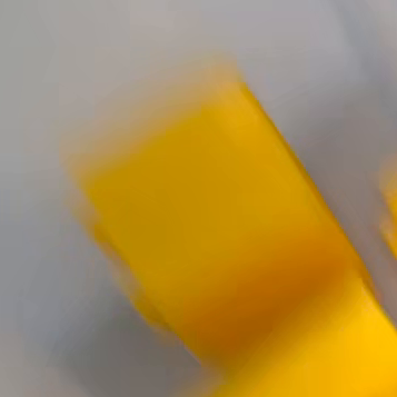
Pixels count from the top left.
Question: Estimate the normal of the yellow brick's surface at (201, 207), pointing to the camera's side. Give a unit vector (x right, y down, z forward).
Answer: (-0.46, -0.40, -0.80)

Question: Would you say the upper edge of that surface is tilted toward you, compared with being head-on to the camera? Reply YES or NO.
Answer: NO

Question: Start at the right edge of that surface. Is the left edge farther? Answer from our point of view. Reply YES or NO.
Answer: YES

